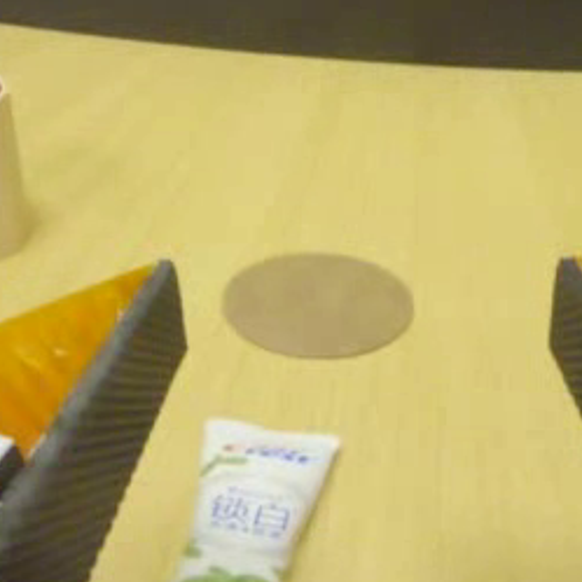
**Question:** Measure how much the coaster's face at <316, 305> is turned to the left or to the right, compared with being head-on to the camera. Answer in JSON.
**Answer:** {"direction": "right", "degrees": 2}

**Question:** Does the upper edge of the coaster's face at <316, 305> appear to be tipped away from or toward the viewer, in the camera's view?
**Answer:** Away

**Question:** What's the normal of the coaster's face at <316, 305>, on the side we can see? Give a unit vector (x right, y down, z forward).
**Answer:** [0.01, -0.76, -0.65]

